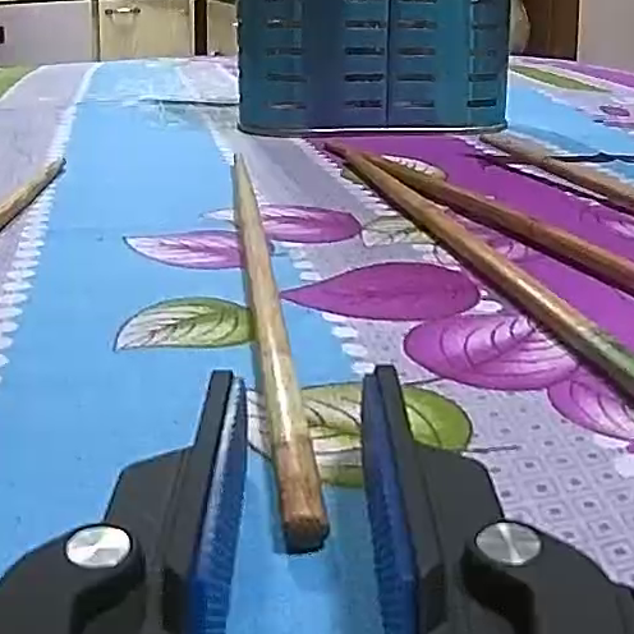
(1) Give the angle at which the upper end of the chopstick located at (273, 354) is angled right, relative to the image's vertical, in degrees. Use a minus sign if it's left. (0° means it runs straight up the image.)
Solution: -11
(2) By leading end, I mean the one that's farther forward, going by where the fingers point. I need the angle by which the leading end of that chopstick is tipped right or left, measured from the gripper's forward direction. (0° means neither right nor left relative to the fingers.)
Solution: Left by 6 degrees
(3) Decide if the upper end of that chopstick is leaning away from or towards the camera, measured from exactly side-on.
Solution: Away from the camera
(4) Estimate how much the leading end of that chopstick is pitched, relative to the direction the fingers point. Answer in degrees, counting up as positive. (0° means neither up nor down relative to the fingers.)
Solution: 1
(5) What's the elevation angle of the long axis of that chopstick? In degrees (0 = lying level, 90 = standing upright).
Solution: 1 degree
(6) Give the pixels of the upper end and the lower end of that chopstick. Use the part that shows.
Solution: (237, 156) and (311, 551)
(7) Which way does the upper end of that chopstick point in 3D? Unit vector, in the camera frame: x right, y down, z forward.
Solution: (-0.13, -0.41, 0.90)
